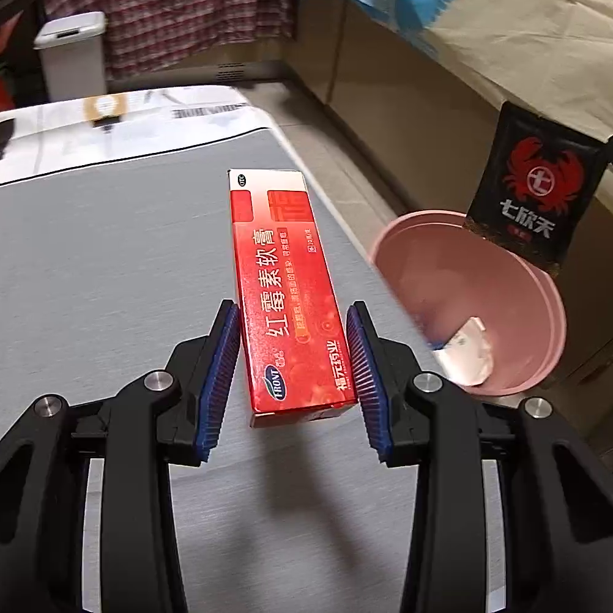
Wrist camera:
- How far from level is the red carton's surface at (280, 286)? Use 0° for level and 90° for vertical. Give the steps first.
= Normal (right, down, forward): x=0.19, y=-0.49, z=-0.85
Up: x=0.13, y=-0.55, z=-0.82
Result: 5 degrees
